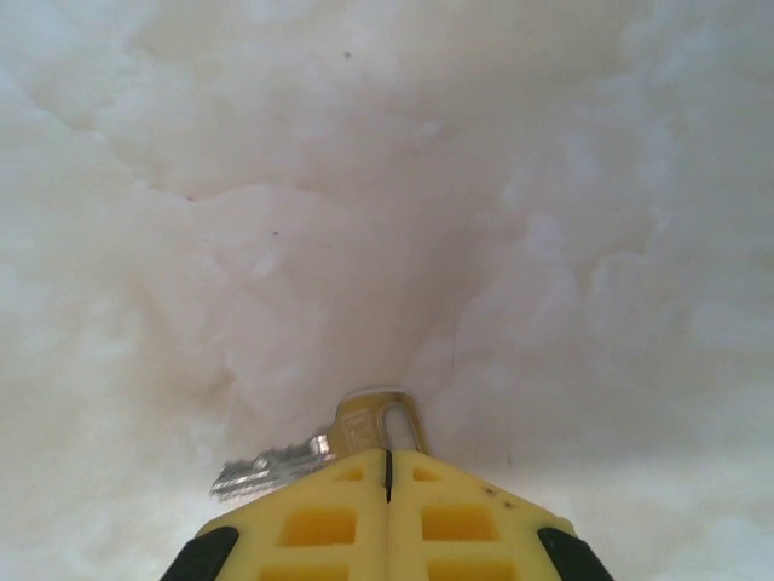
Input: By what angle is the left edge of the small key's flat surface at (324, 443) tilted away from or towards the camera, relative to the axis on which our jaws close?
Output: 3 deg away from the camera
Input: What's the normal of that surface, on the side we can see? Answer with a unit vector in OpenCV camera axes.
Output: (-0.06, -0.04, -1.00)
